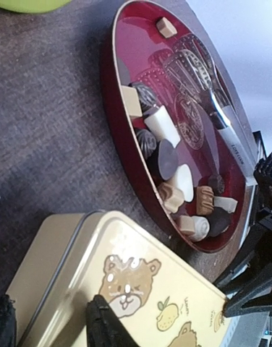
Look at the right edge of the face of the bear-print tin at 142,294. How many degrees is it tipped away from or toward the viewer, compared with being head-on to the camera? away by 51°
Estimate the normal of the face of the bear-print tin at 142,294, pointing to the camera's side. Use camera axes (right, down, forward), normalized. [0.73, -0.13, -0.67]
